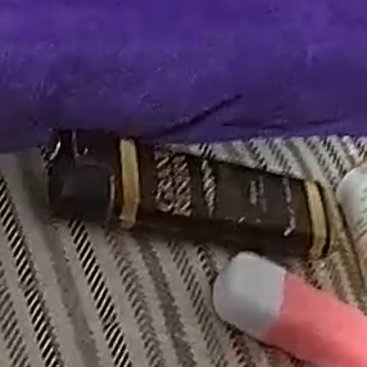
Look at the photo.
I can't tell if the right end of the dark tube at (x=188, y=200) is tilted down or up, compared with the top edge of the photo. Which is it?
down
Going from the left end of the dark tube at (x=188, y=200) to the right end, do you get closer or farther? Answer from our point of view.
farther
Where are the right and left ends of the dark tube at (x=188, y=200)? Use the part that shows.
(x=334, y=235) and (x=40, y=168)
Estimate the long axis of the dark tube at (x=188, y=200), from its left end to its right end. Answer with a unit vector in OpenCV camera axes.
x=0.88, y=0.19, z=0.43
